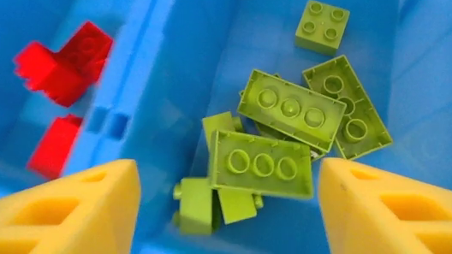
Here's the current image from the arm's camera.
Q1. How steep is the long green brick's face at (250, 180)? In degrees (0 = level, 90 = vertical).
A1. 19 deg

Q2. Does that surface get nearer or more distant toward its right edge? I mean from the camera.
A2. More distant

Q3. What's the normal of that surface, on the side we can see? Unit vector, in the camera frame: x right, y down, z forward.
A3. (0.19, -0.18, -0.97)

